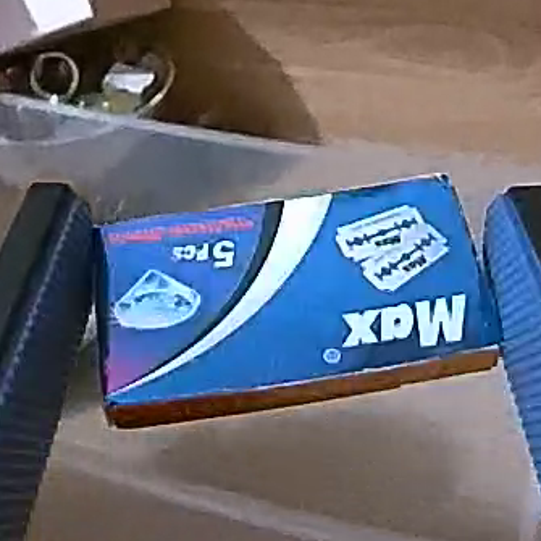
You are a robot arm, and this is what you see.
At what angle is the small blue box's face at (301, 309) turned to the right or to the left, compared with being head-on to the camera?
0 deg
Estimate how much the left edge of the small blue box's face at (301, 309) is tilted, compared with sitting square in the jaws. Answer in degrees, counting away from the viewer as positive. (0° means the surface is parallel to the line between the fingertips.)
1
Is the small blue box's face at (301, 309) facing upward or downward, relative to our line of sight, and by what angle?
upward by 24 deg
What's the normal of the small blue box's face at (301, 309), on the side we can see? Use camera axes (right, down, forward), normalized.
(-0.02, -0.44, -0.90)
